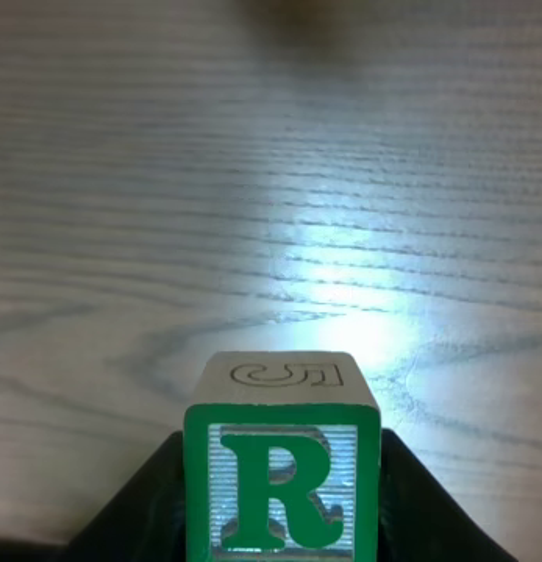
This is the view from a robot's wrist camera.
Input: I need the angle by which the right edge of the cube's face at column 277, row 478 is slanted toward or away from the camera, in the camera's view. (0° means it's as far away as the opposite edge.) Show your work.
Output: Normal (right, down, forward): x=-0.02, y=0.08, z=-1.00
Result: 0 deg
